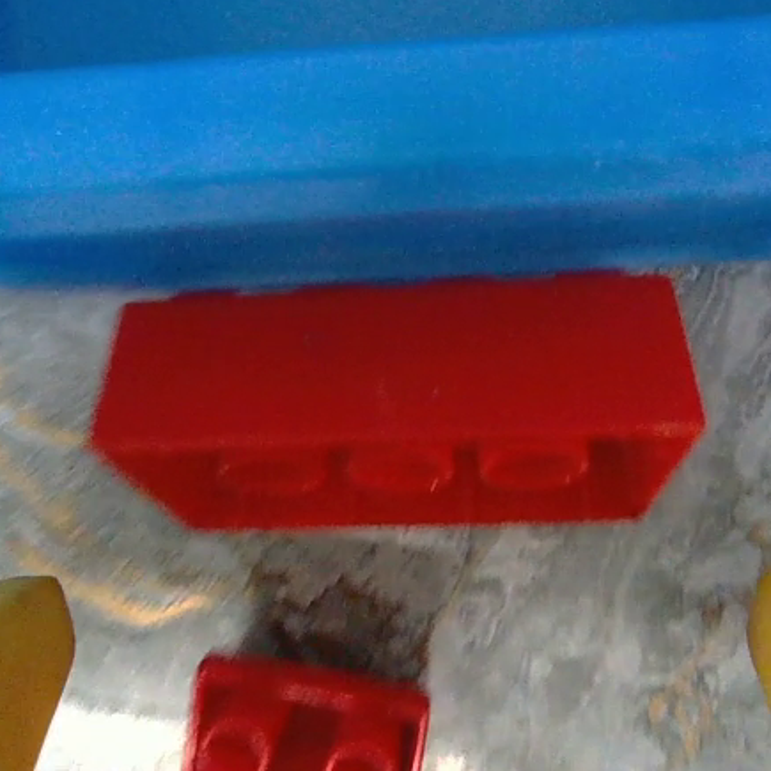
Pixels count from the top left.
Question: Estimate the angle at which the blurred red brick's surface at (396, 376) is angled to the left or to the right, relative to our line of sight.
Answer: 6° to the left.

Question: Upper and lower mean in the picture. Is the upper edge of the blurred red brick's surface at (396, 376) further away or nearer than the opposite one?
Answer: Further away.

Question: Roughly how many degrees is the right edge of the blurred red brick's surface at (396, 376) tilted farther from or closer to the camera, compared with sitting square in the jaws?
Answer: 4° closer to the camera.

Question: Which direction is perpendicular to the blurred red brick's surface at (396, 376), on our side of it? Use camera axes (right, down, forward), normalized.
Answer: (-0.11, -0.43, -0.90)

